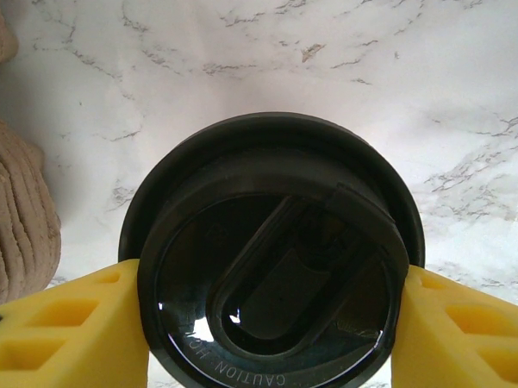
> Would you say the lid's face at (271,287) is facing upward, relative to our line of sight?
Nope.
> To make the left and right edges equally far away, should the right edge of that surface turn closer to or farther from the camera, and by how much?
Turn it farther from the camera by 1 degree.
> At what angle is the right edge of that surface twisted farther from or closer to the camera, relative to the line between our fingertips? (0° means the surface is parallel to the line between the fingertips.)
Closer to the camera by 1 degree.
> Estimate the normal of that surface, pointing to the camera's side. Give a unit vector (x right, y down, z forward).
(-0.05, 0.23, -0.97)
